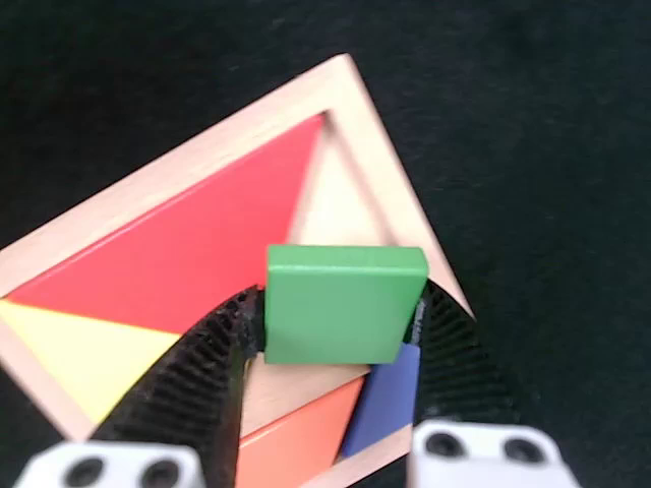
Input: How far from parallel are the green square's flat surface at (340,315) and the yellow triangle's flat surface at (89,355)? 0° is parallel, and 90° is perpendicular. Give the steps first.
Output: Normal (right, down, forward): x=0.07, y=0.59, z=-0.80
Other normal: x=0.16, y=0.29, z=-0.94
Result: 20 degrees
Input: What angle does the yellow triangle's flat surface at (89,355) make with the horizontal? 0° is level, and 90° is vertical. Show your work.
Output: Normal (right, down, forward): x=0.16, y=0.29, z=-0.94
Up: x=0.17, y=0.26, z=-0.95
Result: 2 degrees
